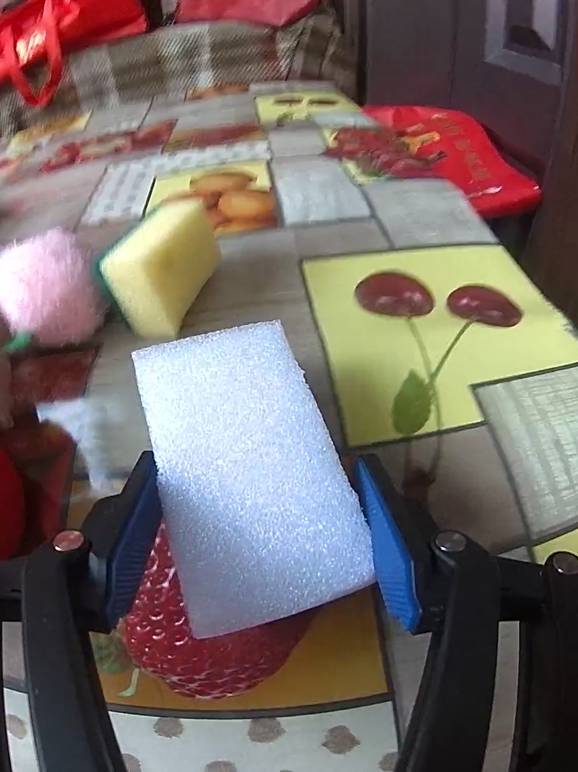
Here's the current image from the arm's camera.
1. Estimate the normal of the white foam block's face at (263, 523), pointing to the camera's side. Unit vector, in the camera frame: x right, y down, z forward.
x=0.02, y=-0.40, z=-0.91
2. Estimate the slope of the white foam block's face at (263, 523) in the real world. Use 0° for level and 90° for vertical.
14 degrees
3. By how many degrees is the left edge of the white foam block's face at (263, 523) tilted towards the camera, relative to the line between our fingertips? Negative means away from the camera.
-3
